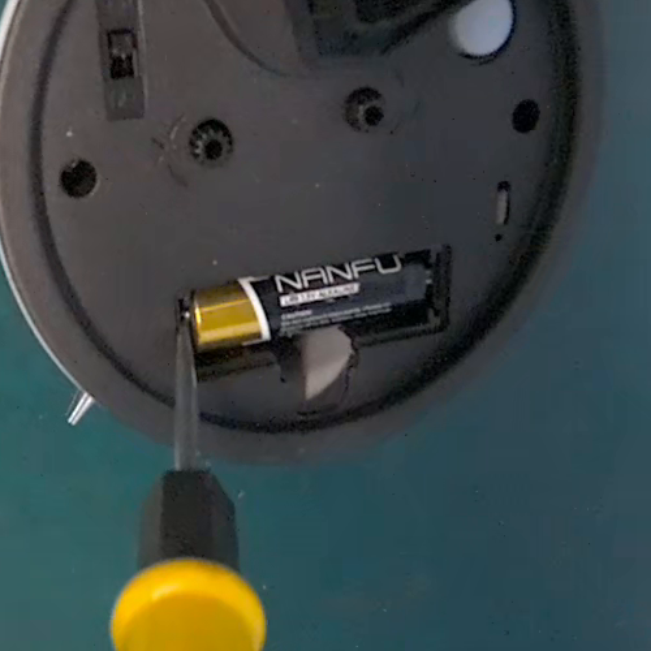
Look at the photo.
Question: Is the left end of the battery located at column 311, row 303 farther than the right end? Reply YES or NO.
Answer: NO

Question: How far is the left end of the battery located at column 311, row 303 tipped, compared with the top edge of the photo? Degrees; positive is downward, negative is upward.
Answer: 8

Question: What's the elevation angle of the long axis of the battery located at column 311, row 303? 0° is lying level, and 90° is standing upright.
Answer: 1 deg

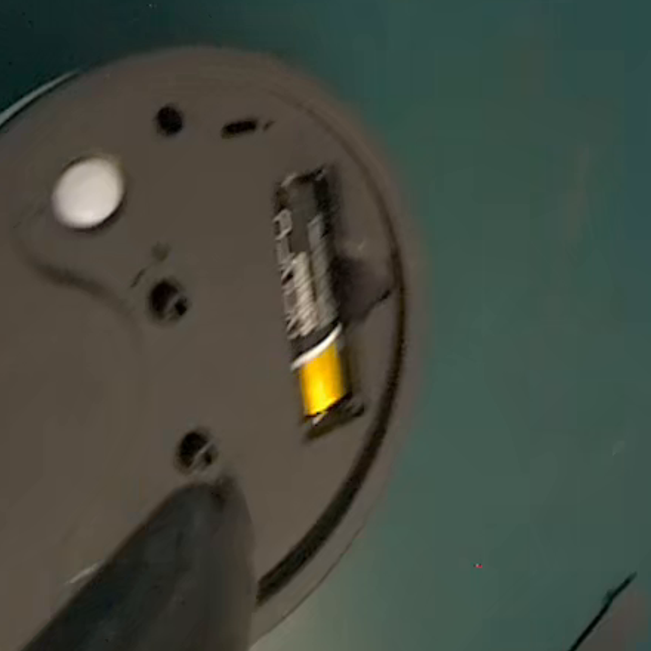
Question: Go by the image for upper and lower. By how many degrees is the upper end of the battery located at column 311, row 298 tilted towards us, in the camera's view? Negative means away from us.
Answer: 12

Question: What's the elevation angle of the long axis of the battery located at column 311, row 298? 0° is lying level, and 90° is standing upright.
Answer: 2 deg

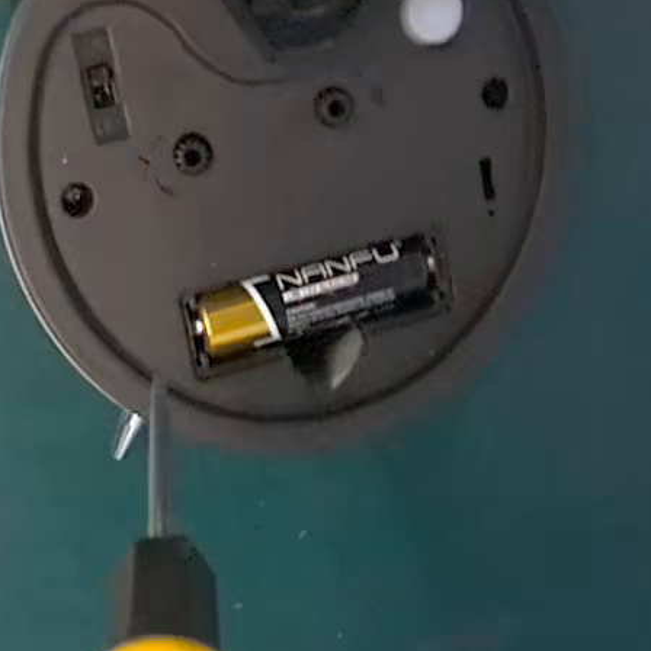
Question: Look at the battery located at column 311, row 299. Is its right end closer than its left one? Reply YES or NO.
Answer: NO

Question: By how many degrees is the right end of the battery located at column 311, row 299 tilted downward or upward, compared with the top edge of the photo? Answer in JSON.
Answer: {"direction": "up", "degrees": 16}

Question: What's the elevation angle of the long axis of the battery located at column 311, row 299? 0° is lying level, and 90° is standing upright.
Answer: 1 deg

